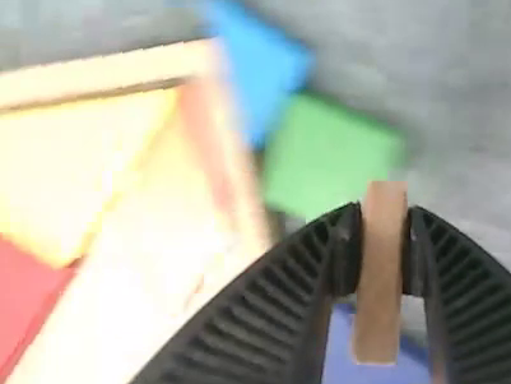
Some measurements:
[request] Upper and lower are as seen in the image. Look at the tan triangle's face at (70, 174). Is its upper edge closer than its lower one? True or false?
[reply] True.
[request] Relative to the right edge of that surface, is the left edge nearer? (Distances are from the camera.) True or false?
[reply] False.
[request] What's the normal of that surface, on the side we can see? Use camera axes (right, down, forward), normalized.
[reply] x=-0.30, y=0.27, z=-0.91
